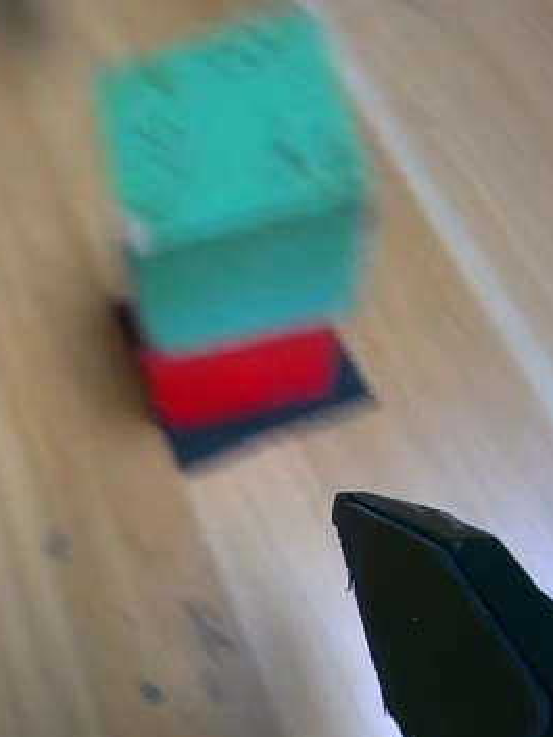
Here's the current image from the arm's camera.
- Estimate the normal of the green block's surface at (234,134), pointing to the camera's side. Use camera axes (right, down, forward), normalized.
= [0.03, -0.37, -0.93]
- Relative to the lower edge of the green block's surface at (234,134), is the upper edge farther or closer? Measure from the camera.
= farther
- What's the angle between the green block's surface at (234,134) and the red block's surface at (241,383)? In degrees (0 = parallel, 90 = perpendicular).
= 85 deg
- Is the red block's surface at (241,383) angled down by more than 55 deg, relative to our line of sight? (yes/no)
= yes
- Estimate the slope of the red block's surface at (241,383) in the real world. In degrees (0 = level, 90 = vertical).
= 89 deg
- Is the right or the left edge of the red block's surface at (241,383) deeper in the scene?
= right
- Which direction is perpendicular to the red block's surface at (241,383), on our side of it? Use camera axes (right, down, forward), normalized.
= [0.23, 0.87, -0.44]
